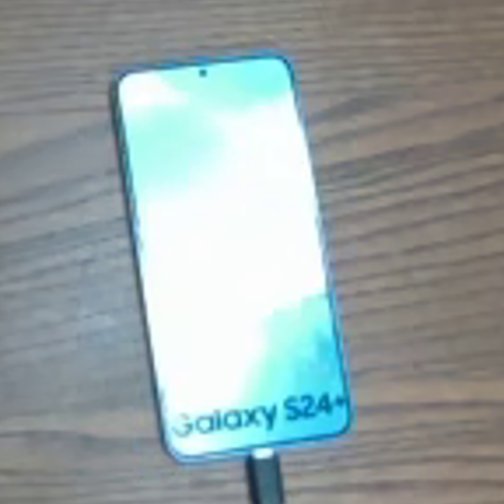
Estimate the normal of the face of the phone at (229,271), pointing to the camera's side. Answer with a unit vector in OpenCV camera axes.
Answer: [0.21, -0.12, -0.97]
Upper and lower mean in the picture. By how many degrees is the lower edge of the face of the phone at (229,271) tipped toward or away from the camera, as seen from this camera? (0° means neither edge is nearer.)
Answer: toward the camera by 6 deg
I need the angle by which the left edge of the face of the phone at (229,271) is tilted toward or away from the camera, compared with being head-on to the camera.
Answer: toward the camera by 11 deg
